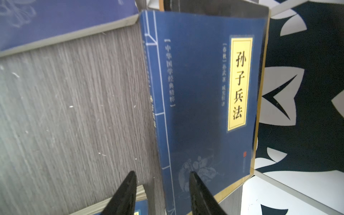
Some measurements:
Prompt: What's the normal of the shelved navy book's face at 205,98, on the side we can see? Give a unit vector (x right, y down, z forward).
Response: [0.47, 0.18, -0.86]

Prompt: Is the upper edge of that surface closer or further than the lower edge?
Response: Closer.

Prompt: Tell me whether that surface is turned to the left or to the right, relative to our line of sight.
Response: To the right.

